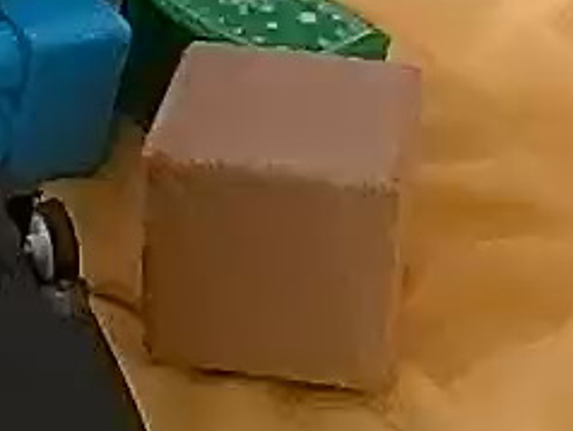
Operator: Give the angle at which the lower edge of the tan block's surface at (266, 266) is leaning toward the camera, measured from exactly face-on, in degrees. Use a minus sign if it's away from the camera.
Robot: -29
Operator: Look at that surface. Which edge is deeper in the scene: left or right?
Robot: Left
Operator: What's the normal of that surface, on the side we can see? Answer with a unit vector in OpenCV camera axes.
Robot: [-0.13, 0.45, -0.88]
